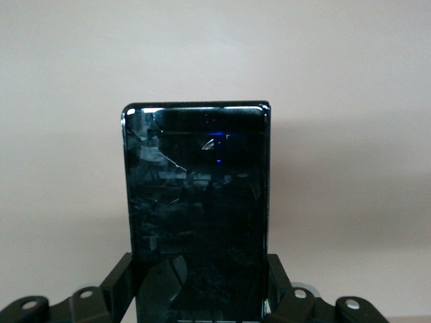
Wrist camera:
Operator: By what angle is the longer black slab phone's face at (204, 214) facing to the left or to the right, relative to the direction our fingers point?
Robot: left by 1 degree
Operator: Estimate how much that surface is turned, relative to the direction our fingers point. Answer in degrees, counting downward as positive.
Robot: 4
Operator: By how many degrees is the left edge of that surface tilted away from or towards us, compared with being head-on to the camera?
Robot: away by 4 degrees
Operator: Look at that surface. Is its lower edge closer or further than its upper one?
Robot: further
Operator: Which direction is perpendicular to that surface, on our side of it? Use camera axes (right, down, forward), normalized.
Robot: [-0.03, 0.14, -0.99]
